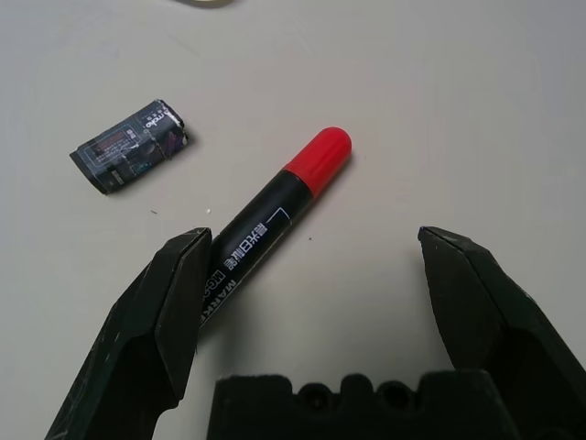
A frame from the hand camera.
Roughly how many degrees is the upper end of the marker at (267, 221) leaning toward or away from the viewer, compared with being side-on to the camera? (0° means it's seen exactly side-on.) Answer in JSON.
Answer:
{"direction": "away", "degrees": 19}
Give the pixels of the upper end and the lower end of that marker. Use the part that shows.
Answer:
(344, 131) and (188, 313)
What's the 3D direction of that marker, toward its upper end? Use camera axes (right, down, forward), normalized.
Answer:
(0.60, -0.73, 0.34)
